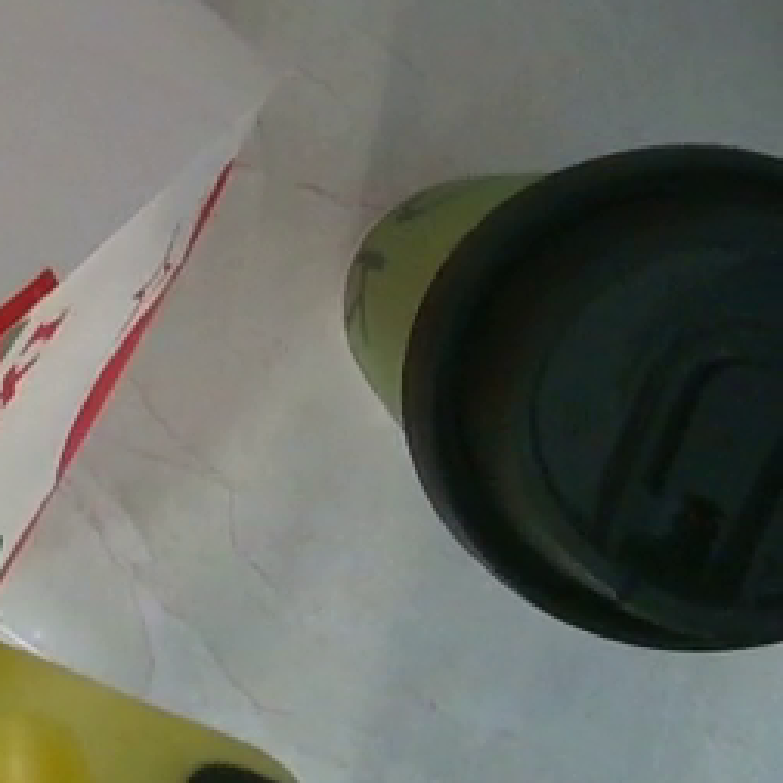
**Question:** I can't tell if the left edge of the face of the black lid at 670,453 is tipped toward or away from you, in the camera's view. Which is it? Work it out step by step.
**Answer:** Normal (right, down, forward): x=0.23, y=0.18, z=-0.96
Result: Toward.

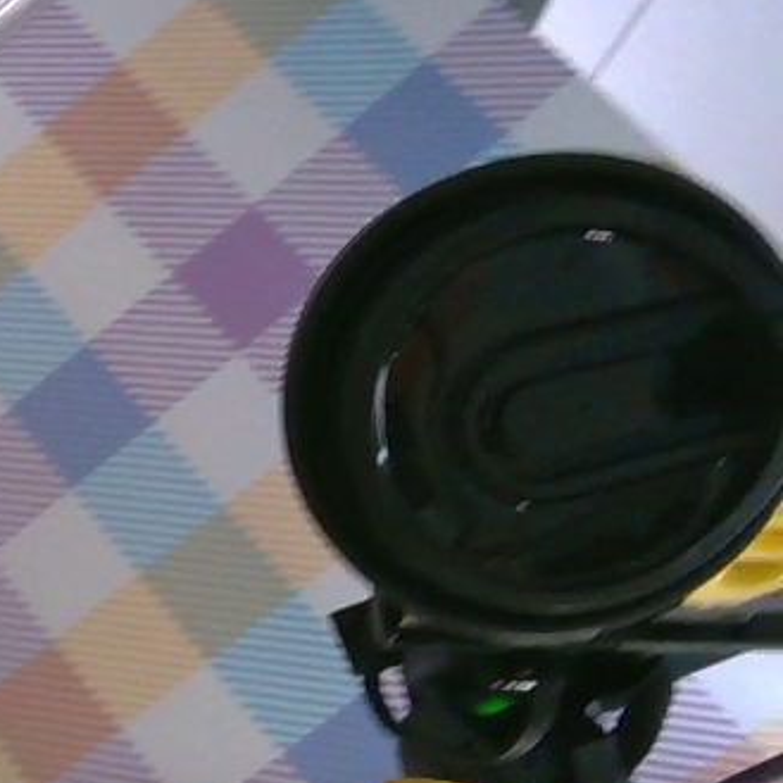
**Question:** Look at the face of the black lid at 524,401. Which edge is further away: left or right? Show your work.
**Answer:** Normal (right, down, forward): x=0.19, y=0.08, z=-0.98
Result: Right.

